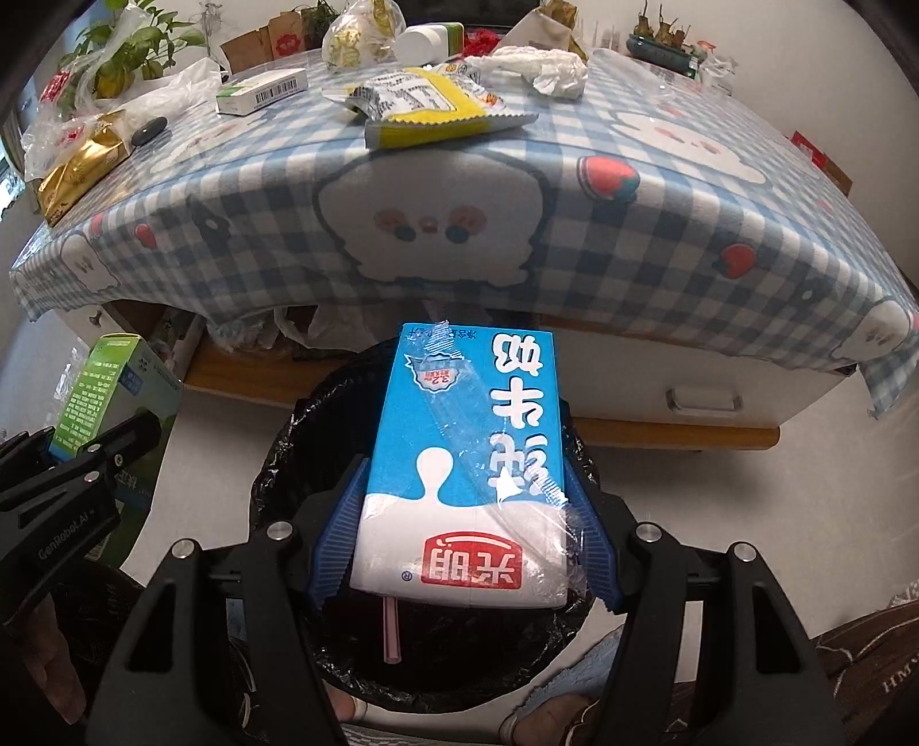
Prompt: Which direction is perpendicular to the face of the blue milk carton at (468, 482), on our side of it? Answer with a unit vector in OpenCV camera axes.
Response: x=-0.01, y=-0.57, z=-0.82

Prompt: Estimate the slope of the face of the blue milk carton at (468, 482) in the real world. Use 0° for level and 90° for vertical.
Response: 6°.

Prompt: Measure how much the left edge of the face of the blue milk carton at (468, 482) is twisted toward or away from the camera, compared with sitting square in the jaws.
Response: Toward by 1°.

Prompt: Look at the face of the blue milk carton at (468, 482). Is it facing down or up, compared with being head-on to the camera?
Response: Up.

